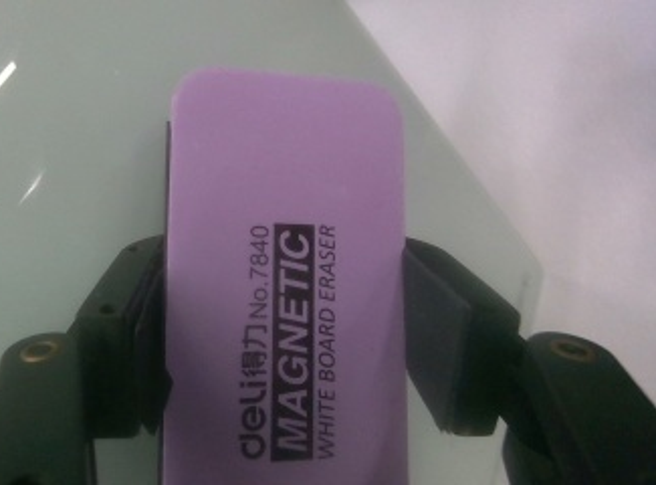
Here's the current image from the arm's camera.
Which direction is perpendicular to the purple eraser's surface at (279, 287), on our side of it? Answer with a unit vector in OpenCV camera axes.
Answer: (0.32, -0.05, -0.95)
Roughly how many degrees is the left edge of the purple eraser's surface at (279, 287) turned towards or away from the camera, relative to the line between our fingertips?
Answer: Towards the camera by 7°.
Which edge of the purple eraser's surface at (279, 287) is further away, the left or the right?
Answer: The right edge.
